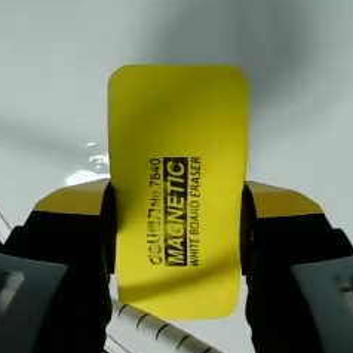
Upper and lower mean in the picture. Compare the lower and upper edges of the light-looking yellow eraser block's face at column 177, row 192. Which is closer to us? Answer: the upper edge
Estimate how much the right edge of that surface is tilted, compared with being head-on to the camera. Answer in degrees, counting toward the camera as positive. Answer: 0
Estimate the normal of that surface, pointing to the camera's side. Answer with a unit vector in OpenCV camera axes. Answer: x=-0.01, y=0.26, z=-0.97
